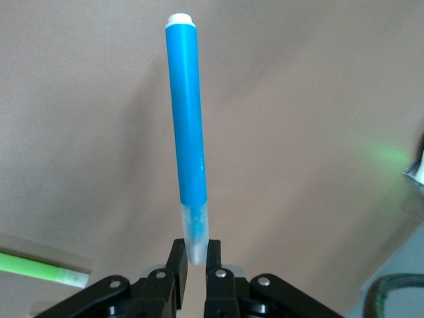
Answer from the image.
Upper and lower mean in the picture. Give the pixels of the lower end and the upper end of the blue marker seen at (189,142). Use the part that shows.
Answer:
(199,263) and (178,13)
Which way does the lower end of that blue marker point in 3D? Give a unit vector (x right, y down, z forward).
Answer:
x=0.06, y=0.96, z=0.28
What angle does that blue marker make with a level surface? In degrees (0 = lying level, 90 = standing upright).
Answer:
9°.
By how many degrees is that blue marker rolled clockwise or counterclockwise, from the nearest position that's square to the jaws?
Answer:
CCW by 3°.
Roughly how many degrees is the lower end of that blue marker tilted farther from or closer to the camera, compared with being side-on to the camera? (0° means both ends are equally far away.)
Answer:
Farther by 15°.
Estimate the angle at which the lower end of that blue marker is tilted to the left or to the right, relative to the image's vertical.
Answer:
Right by 5°.
